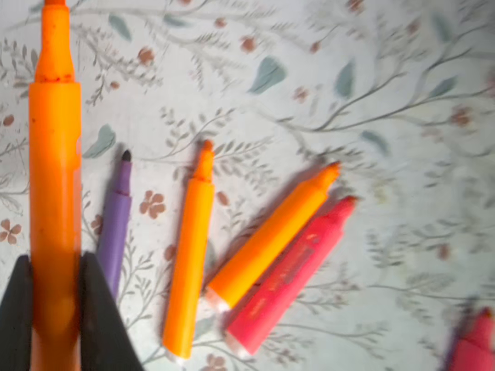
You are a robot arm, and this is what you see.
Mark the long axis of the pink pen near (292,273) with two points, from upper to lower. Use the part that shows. (351,194) and (233,351)
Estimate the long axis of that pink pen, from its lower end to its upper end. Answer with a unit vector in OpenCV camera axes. x=0.58, y=-0.71, z=0.40
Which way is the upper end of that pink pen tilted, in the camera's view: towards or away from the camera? away from the camera
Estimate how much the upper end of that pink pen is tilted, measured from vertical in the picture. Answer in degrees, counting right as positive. 37
